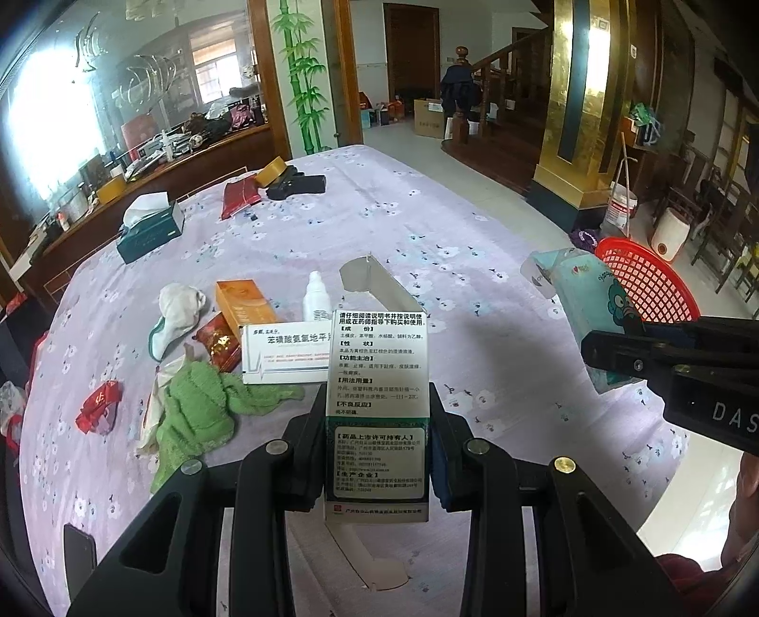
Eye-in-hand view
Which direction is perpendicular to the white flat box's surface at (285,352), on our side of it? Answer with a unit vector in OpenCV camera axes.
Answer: [0.05, -0.09, -0.99]
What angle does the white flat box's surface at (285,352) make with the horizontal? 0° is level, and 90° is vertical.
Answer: 37 degrees
